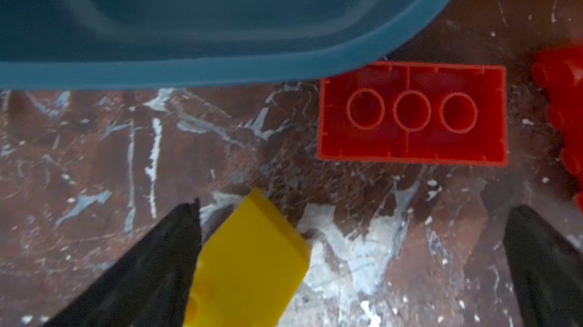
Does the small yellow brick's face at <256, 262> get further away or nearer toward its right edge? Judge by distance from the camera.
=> further away
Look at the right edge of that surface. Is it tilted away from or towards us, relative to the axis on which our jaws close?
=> away
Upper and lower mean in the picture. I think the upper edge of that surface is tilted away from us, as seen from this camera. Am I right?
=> yes
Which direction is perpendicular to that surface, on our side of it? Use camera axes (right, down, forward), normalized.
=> (0.43, -0.36, -0.83)
